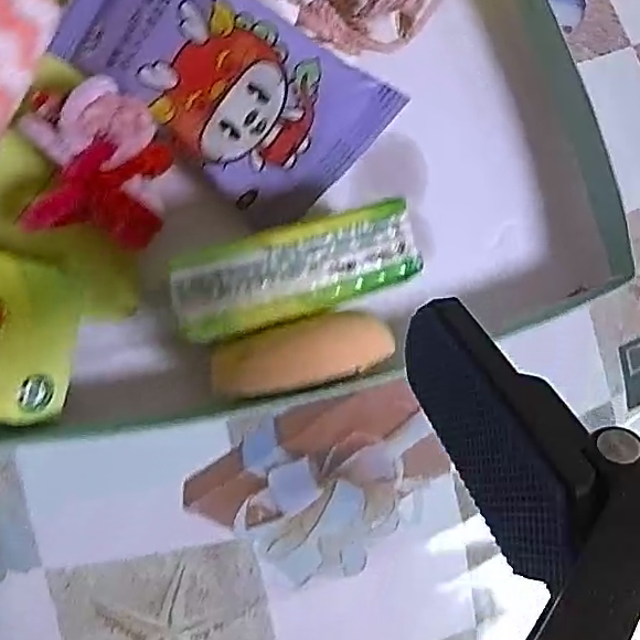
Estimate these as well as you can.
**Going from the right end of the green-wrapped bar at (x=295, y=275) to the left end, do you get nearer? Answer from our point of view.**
yes

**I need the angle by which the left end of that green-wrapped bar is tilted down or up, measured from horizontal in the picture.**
down by 18°

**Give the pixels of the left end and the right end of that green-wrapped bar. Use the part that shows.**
(x=172, y=312) and (x=416, y=233)

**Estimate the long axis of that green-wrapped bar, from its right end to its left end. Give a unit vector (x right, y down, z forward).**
x=-0.94, y=0.30, z=-0.17

